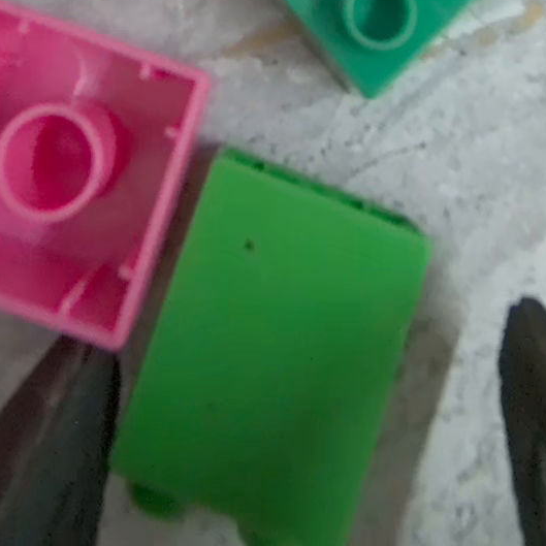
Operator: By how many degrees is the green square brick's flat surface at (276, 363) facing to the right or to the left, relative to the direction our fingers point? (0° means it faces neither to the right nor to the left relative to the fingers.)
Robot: 0 degrees.
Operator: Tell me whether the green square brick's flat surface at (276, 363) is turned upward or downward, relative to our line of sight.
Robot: Downward.
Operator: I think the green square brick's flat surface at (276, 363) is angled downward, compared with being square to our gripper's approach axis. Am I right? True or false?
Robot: False.
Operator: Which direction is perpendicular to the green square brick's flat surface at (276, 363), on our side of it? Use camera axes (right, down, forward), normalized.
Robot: x=-0.03, y=0.26, z=-0.97
